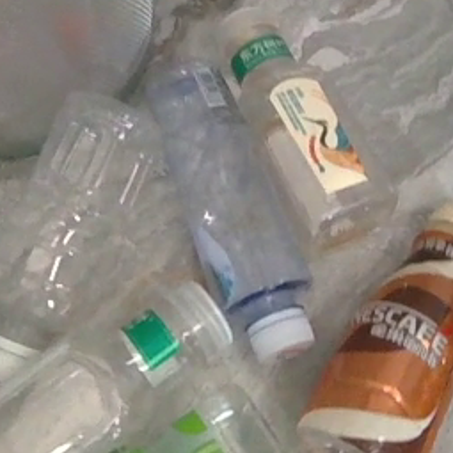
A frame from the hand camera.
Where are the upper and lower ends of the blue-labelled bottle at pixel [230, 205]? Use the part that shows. [177, 63] and [288, 357]
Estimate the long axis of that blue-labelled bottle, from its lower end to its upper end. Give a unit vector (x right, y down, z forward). [-0.33, -0.89, 0.32]
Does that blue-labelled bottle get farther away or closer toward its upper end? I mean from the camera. farther away
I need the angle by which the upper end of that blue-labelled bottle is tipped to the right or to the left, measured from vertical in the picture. to the left by 21°
